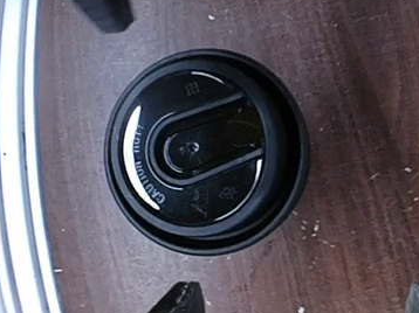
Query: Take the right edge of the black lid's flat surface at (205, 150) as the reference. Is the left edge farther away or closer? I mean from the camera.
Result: farther away
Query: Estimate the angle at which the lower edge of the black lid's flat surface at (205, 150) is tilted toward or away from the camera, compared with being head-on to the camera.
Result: toward the camera by 4 deg
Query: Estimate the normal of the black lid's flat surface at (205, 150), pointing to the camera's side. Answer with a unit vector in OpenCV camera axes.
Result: x=-0.20, y=-0.05, z=-0.98
